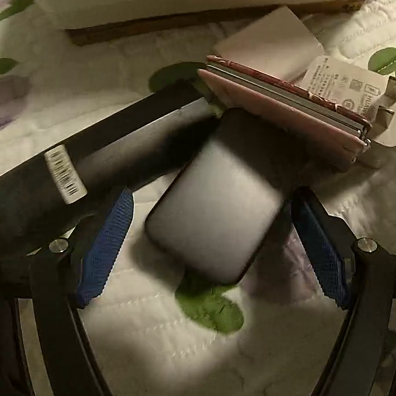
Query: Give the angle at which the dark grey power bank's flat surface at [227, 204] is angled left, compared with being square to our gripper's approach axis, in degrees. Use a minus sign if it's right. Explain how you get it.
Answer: Normal (right, down, forward): x=0.00, y=-0.13, z=-0.99
Fingers: x=0.03, y=-0.53, z=0.85
Result: -2
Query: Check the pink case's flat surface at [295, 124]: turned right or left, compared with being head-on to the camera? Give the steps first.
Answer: Normal (right, down, forward): x=-0.50, y=0.86, z=0.09
Result: left
